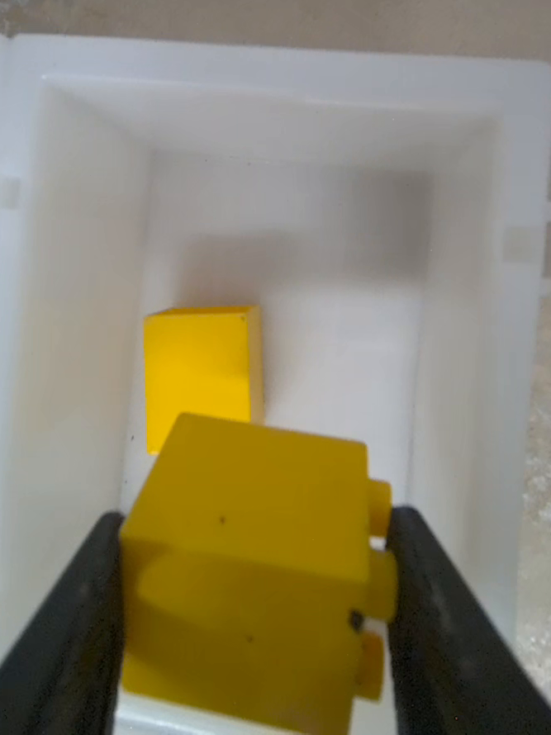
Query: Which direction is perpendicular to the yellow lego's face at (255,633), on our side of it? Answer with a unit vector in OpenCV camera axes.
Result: x=-0.12, y=0.35, z=-0.93
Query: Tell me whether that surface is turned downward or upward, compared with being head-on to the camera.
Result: Down.
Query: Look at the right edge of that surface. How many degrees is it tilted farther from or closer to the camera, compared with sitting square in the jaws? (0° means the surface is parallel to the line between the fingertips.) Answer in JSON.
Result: {"direction": "closer", "degrees": 9}
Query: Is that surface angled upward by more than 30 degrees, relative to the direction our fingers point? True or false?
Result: False.
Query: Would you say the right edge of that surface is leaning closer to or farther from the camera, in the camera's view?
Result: Closer.
